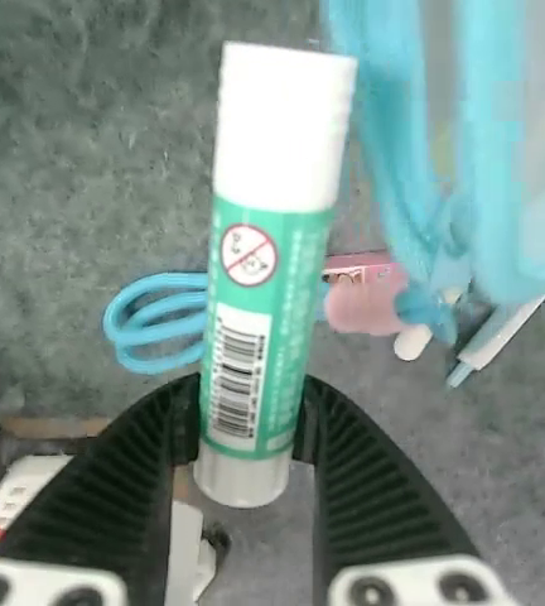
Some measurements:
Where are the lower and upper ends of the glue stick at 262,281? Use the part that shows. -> 237,507 and 287,48
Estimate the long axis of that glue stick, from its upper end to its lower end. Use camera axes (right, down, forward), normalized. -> [-0.11, 0.89, 0.45]
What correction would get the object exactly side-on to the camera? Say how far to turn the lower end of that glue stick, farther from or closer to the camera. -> Turn it closer to the camera by 29 degrees
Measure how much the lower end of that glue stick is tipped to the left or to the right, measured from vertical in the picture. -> To the left by 6 degrees
